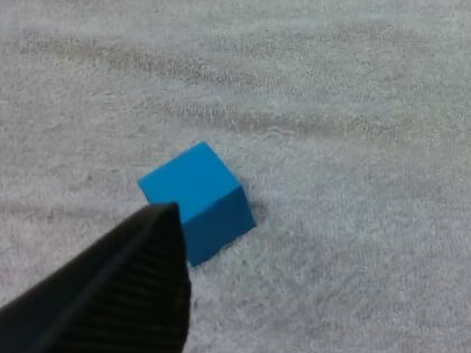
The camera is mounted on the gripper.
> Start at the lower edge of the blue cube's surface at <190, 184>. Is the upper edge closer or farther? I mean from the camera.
farther
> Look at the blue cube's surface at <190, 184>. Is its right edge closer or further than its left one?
closer
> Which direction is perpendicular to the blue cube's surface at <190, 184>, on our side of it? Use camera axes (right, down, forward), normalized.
[-0.20, -0.58, -0.79]
